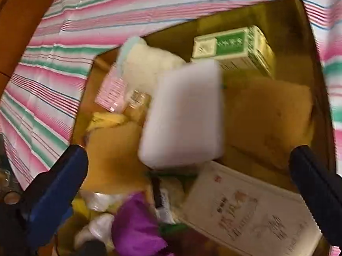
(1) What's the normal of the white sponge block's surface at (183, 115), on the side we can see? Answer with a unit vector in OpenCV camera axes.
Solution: x=-0.42, y=-0.44, z=-0.79
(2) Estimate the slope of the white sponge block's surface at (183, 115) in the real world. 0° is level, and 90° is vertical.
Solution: 13°
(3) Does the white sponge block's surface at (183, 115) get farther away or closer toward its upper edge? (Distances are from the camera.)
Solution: farther away
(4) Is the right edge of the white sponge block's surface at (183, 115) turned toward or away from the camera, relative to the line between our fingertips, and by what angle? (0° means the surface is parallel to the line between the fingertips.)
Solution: 22° toward the camera
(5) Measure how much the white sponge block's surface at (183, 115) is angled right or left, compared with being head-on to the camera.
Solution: 26° left
